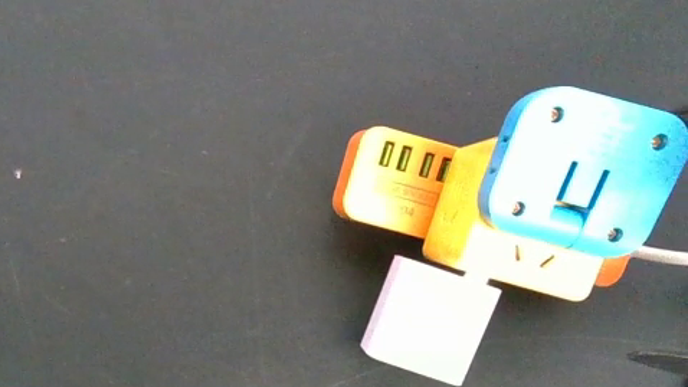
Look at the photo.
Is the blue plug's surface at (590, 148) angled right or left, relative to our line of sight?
right
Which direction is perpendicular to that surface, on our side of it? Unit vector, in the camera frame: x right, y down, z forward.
(0.13, 0.08, -0.99)
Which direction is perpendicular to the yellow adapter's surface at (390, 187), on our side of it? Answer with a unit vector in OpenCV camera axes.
(0.11, -0.04, -0.99)
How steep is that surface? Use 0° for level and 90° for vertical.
35°
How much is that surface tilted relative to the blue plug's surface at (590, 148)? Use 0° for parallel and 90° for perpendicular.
7°
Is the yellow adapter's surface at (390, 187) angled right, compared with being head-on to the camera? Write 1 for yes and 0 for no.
1
